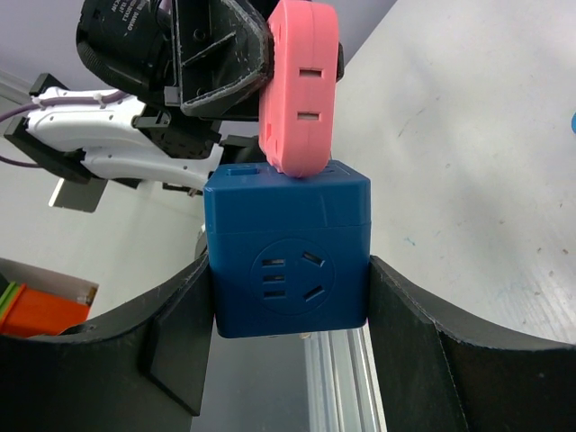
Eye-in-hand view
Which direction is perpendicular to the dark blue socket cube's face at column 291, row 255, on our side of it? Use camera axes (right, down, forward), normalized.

x=0.07, y=0.18, z=-0.98

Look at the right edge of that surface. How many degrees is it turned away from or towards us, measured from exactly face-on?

5 degrees away.

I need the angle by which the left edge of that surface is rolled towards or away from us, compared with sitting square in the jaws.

6 degrees towards.

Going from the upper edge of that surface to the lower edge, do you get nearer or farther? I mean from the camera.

Farther.

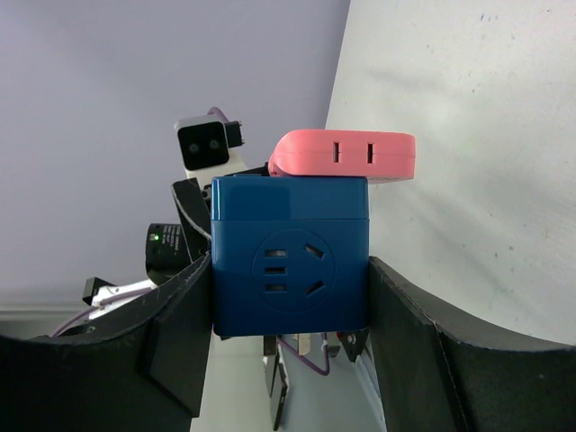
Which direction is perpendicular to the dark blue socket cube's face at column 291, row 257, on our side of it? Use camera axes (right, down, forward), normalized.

x=0.08, y=0.08, z=-0.99

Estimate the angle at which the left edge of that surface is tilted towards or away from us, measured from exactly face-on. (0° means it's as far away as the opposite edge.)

5 degrees towards.

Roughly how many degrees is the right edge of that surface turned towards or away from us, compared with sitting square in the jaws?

6 degrees away.

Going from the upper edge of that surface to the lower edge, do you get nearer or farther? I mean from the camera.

Farther.

